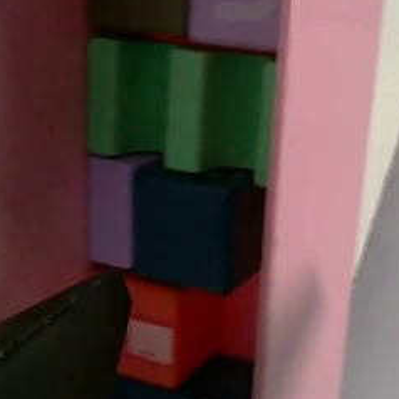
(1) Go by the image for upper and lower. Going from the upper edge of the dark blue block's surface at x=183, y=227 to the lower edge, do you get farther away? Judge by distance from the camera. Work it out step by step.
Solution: Normal (right, down, forward): x=-0.52, y=0.24, z=-0.82
Result: Yes.
